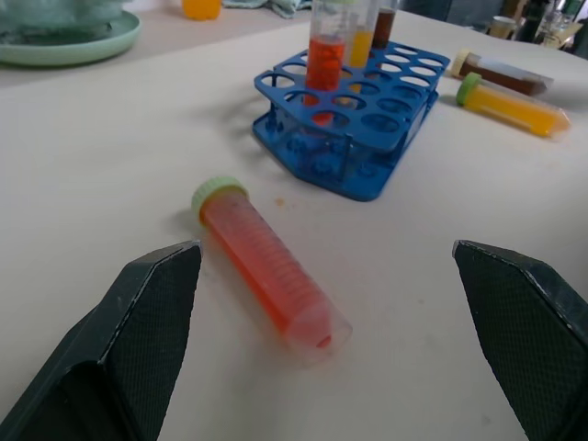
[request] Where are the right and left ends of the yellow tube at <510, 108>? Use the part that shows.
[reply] <567, 130> and <460, 87>
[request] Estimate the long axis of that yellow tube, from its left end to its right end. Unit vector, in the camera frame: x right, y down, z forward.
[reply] [0.74, 0.52, -0.43]
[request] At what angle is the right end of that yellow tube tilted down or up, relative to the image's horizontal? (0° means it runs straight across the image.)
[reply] Down by 22 degrees
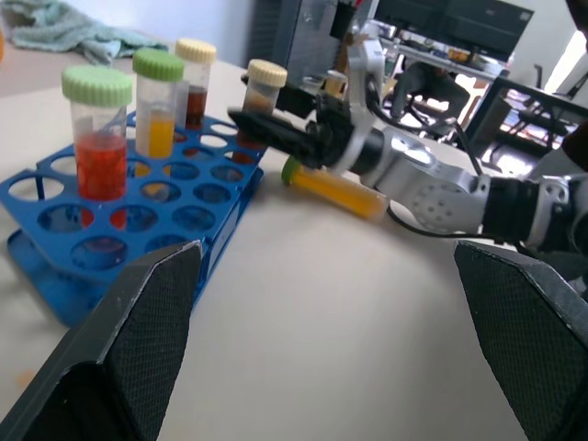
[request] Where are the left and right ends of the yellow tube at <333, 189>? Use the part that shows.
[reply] <283, 168> and <385, 210>
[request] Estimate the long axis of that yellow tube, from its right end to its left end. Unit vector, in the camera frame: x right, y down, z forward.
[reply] [-0.91, -0.39, 0.14]
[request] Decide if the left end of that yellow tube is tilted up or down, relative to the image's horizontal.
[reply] Up
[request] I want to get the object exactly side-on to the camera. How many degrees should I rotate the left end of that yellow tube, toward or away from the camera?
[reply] Turn it toward the camera by 4 degrees
